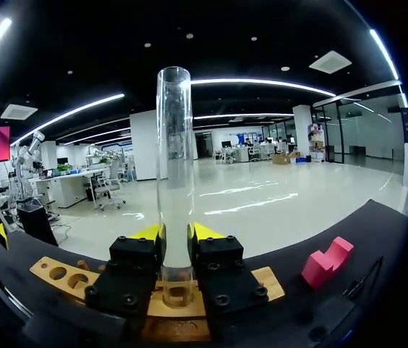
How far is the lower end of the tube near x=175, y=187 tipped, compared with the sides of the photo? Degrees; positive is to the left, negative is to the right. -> -2
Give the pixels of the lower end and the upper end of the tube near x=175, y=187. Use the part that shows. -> x=180, y=306 and x=173, y=67
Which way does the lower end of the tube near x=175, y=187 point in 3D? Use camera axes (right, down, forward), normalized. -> (0.04, 1.00, -0.04)
